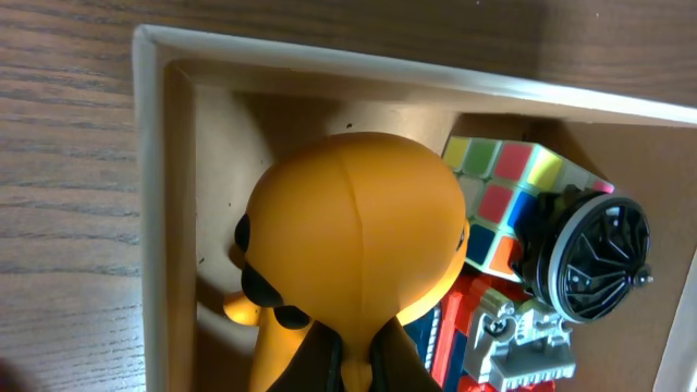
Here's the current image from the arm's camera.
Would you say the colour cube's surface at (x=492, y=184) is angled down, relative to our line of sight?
Nope

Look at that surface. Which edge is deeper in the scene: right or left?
The left edge

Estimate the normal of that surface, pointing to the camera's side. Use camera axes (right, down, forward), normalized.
(-0.84, -0.32, -0.43)

